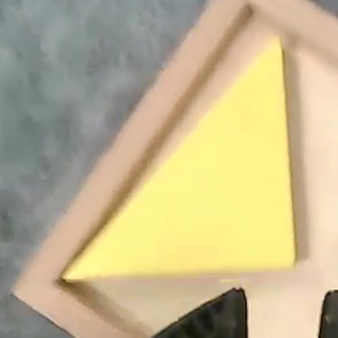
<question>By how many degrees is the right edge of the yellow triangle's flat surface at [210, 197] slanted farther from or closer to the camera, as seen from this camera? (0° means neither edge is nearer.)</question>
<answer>closer by 13 deg</answer>
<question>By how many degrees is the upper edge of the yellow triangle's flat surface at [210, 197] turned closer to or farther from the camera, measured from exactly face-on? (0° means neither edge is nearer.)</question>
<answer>farther by 3 deg</answer>
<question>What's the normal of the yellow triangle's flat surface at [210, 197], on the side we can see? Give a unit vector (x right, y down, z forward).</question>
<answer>(-0.30, -0.10, -0.95)</answer>
